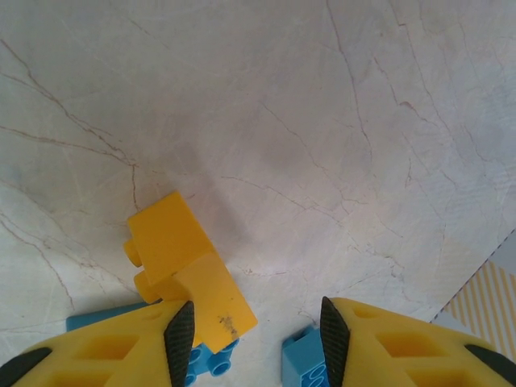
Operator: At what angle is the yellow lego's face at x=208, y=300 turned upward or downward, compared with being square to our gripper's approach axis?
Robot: Down by 1°
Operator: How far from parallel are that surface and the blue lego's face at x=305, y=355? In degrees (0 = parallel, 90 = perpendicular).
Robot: 85°
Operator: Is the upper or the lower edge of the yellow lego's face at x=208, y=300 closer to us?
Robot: Upper
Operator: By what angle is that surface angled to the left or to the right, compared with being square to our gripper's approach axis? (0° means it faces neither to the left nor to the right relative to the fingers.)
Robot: Right by 30°
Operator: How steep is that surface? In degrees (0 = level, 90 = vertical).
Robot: 7°
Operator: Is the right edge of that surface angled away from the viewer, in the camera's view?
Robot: Yes
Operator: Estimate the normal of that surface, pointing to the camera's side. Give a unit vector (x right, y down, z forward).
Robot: [0.52, 0.38, -0.77]
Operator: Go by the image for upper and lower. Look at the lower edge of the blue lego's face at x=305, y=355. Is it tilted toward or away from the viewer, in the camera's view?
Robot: Toward
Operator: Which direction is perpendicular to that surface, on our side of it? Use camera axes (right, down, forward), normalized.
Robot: [-0.11, -0.80, -0.60]
